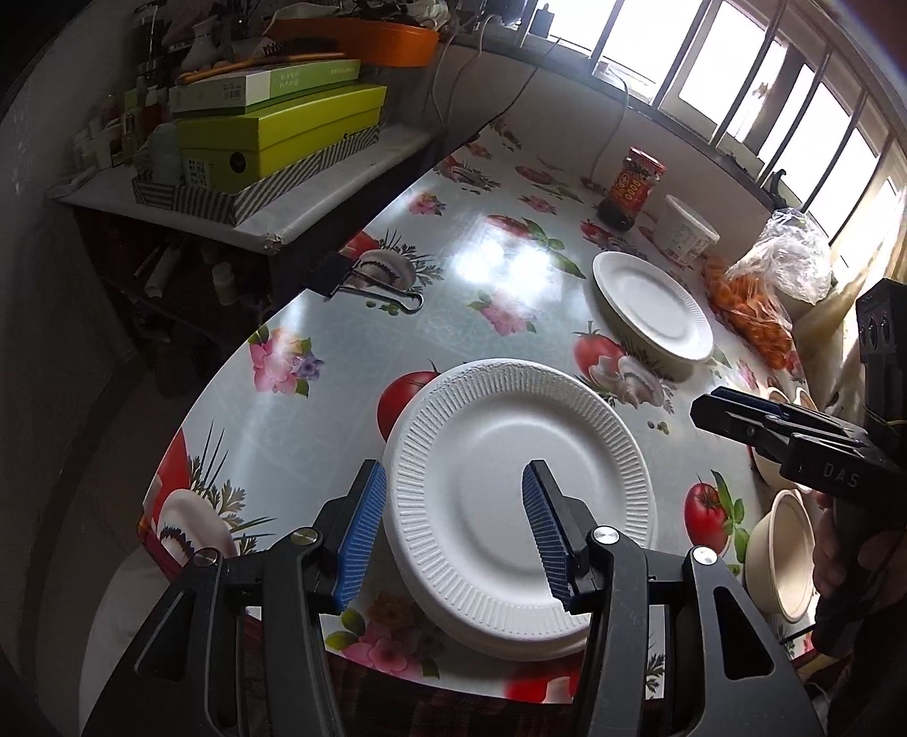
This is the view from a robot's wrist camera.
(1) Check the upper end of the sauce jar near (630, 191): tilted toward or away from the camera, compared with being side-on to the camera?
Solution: Toward.
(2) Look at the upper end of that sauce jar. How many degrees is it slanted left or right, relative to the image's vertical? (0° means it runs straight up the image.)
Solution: Right by 27°.
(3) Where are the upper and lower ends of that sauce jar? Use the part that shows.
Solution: (648, 155) and (611, 227)
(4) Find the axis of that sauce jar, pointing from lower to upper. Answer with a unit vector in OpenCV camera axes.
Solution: (0.21, -0.59, -0.78)
